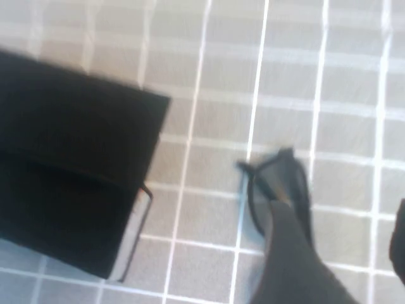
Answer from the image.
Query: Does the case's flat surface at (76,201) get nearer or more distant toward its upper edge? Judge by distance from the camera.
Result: More distant.
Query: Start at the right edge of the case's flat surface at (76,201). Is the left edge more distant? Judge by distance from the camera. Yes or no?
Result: Yes.
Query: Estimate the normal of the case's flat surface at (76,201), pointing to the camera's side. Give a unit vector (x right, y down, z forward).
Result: x=-0.09, y=-0.26, z=-0.96
